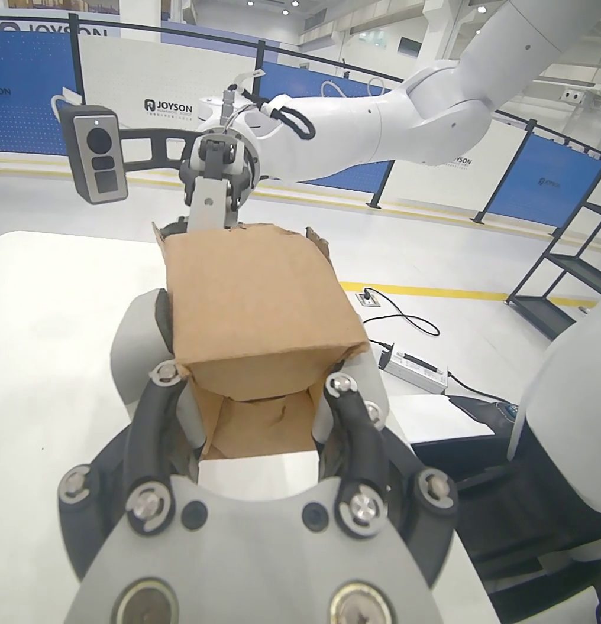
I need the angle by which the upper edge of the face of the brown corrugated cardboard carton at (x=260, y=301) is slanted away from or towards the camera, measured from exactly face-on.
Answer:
41° away from the camera
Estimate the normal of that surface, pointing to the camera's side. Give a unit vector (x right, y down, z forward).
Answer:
[0.15, -0.63, -0.76]
